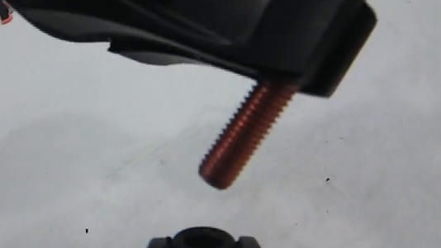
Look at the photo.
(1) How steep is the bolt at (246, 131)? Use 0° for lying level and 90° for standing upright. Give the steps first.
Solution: Ends: lower (210, 185); upper (283, 76)
Axis, upper to lower (right, down, forward): [-0.53, 0.83, 0.15]
Up: [-0.23, -0.61, -0.75]
Result: 30 degrees
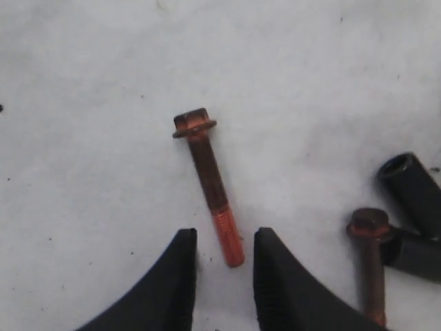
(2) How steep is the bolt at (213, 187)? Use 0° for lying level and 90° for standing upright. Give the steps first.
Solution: Ends: lower (238, 266); upper (189, 111)
Axis, upper to lower (right, down, forward): [0.29, 0.93, 0.22]
Up: [-0.03, 0.18, -0.98]
Result: 3 degrees
